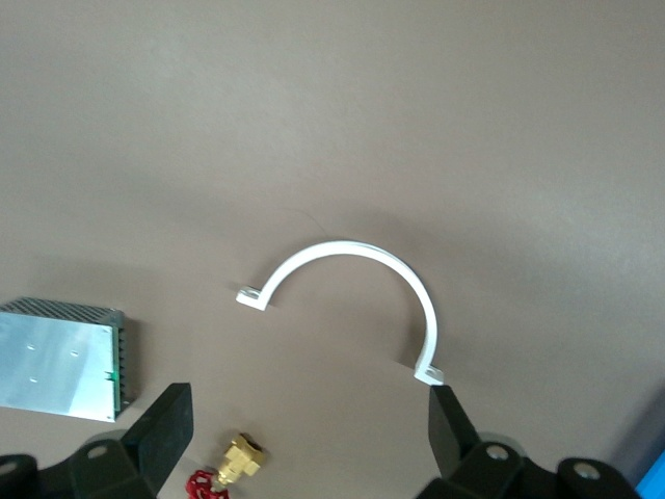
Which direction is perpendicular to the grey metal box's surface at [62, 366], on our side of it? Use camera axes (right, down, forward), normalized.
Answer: x=-0.09, y=0.19, z=-0.98
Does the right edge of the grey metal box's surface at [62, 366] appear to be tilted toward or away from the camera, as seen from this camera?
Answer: Toward
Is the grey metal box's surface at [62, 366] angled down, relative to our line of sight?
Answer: Yes
